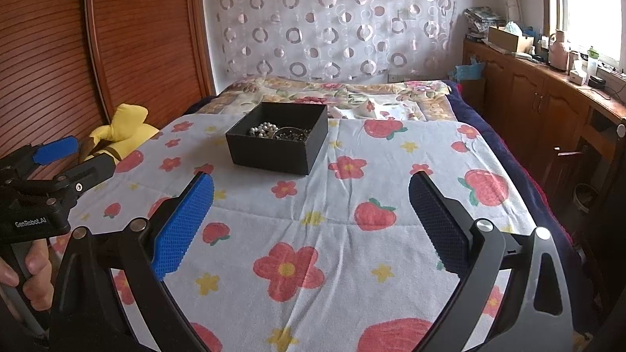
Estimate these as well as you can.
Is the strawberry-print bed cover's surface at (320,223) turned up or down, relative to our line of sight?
up
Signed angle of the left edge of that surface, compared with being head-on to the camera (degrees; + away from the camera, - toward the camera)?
4
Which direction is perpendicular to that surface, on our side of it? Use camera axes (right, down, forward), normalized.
x=-0.07, y=-0.77, z=-0.64
